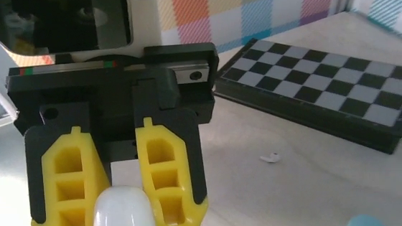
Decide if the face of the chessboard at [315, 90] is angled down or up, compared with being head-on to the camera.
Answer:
Up
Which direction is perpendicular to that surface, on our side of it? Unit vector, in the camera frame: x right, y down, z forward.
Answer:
x=-0.14, y=-0.74, z=-0.66
